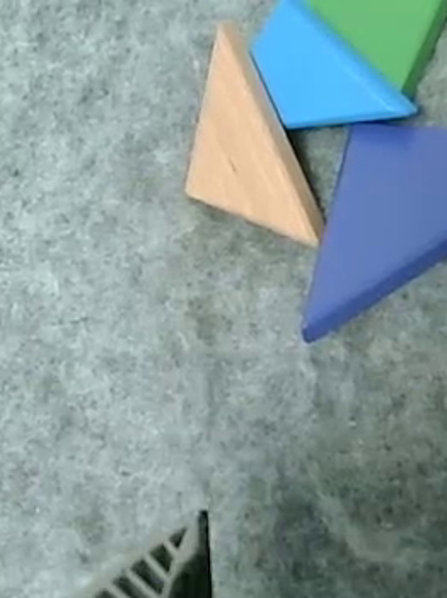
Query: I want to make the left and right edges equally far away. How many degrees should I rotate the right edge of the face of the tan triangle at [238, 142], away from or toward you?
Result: turn it 25° away from me
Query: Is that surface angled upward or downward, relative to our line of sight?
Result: up
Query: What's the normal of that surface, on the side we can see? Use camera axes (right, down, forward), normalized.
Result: x=-0.39, y=-0.26, z=-0.88
